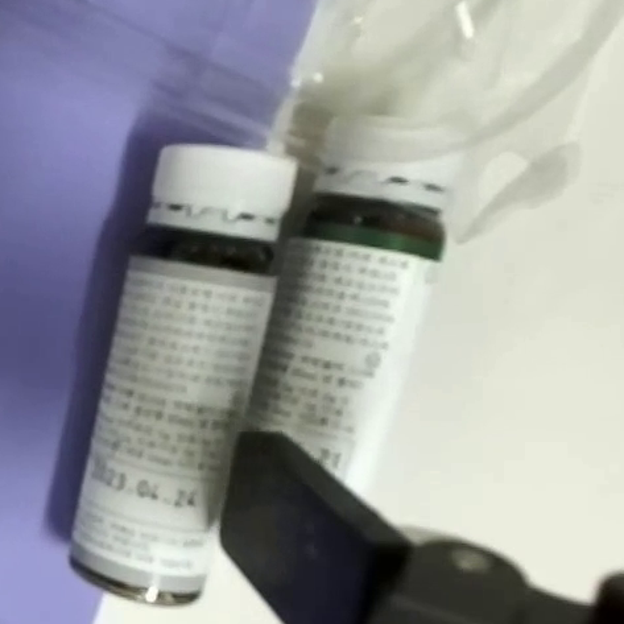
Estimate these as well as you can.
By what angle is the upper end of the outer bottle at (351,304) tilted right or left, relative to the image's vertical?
15 deg right
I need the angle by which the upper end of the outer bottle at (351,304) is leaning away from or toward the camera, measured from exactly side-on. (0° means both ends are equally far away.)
4 deg away from the camera
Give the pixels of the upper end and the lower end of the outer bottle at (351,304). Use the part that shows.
(399,119) and (305,480)
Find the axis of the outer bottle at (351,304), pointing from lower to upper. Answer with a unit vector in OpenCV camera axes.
(0.21, -0.98, 0.05)
